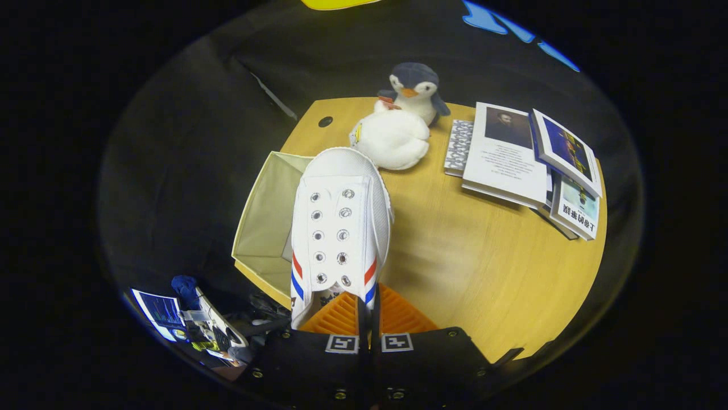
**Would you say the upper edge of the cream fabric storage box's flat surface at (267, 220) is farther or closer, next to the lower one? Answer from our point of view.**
closer

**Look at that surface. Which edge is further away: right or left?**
the right edge

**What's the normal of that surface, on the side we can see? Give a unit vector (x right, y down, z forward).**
(0.86, 0.20, -0.47)

